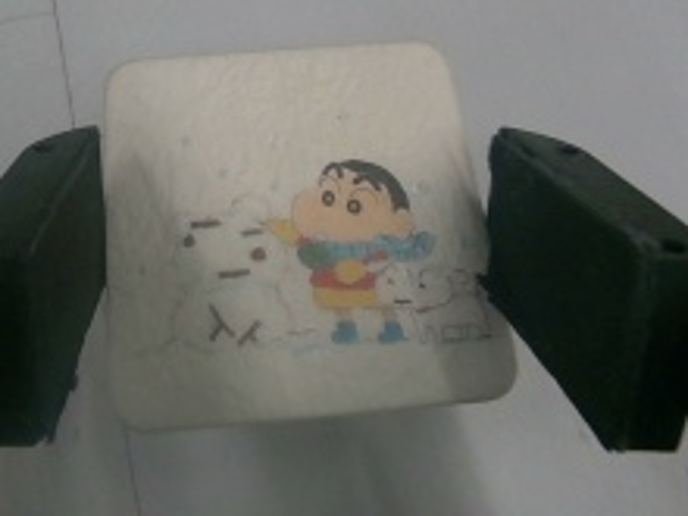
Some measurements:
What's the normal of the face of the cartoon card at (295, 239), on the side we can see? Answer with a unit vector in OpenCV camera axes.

[0.14, -0.22, -0.96]

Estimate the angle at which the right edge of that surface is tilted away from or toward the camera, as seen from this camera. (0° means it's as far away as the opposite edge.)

away from the camera by 5°

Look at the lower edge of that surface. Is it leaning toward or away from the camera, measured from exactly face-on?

toward the camera

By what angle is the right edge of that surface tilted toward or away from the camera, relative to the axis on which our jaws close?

toward the camera by 1°

